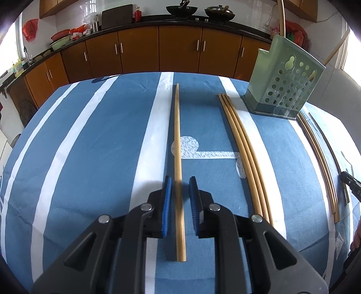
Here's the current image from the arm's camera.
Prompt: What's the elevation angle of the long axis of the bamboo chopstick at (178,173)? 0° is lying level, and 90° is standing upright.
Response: 0 degrees

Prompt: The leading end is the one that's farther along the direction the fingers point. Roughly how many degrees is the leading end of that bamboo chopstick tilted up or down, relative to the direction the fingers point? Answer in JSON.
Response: {"direction": "up", "degrees": 37}

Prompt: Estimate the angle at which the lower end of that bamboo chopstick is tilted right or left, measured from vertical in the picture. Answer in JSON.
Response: {"direction": "right", "degrees": 2}

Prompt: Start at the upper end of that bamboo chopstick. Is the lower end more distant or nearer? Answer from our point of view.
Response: nearer

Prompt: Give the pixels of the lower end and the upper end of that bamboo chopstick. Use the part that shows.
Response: (181,261) and (176,83)

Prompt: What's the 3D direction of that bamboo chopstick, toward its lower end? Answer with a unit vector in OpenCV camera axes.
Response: [0.03, 0.79, -0.61]

